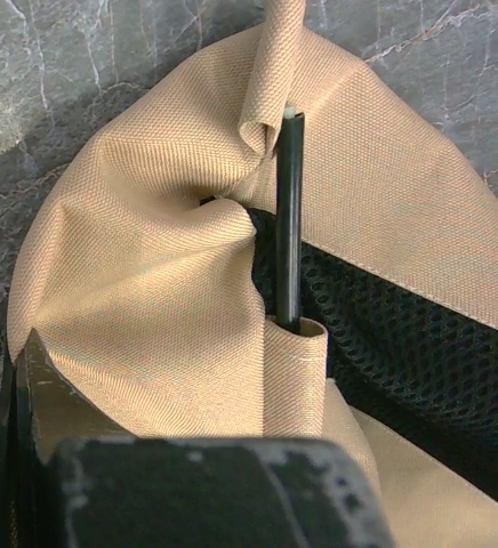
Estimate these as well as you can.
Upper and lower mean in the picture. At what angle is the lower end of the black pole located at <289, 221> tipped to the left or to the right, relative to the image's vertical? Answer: left by 1 degree
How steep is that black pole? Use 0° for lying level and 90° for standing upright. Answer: 17 degrees
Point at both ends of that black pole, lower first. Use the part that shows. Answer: <286, 333> and <290, 106>
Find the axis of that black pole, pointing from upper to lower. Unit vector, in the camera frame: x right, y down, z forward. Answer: x=-0.01, y=0.99, z=0.16
